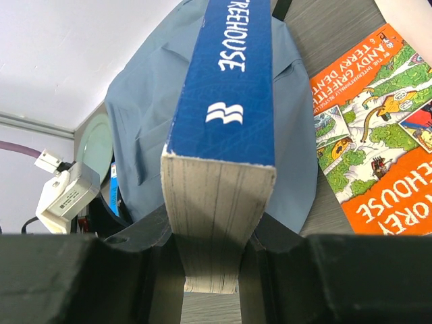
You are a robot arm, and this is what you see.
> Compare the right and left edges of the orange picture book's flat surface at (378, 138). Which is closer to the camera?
The right edge
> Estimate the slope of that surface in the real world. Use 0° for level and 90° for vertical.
0°
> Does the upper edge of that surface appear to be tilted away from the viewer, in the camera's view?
Yes
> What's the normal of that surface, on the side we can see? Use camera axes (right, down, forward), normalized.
(-0.66, -0.19, -0.73)
